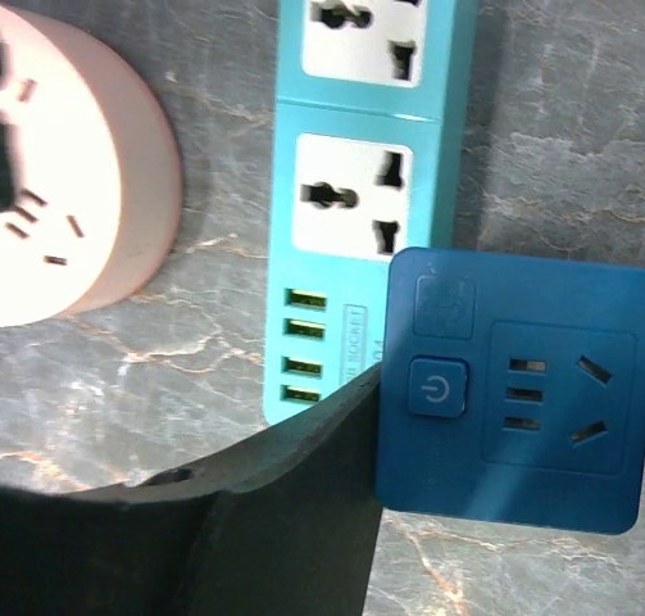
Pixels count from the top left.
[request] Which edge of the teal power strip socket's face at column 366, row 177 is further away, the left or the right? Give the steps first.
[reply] Normal (right, down, forward): (-0.39, 0.20, -0.90)
Result: Left
